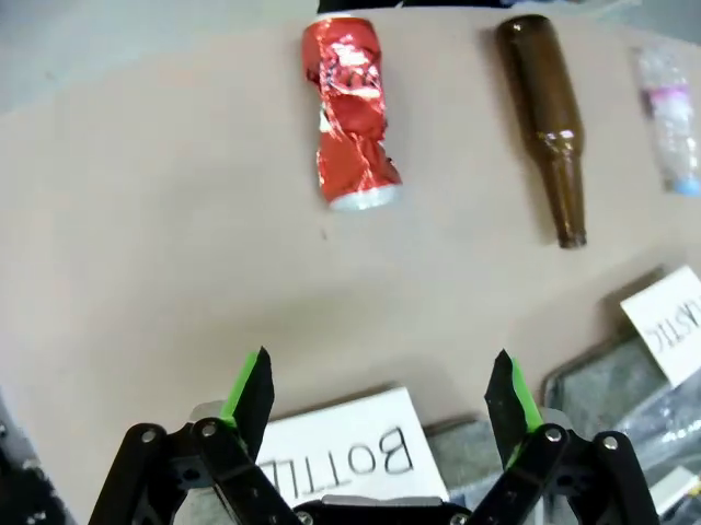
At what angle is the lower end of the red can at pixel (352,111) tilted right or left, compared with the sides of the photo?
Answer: Right by 7 deg
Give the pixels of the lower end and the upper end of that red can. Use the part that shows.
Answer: (363,208) and (339,15)
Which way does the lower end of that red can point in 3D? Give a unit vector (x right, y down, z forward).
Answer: [0.12, 0.98, 0.13]
